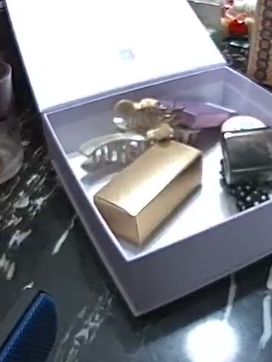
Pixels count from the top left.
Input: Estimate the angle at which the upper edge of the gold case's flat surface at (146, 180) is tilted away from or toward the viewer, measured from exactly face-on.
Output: 50 degrees away
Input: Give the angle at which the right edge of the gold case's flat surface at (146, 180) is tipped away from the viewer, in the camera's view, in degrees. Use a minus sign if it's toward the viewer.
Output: -5
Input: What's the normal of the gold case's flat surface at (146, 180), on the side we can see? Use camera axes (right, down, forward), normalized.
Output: x=-0.07, y=-0.77, z=-0.64
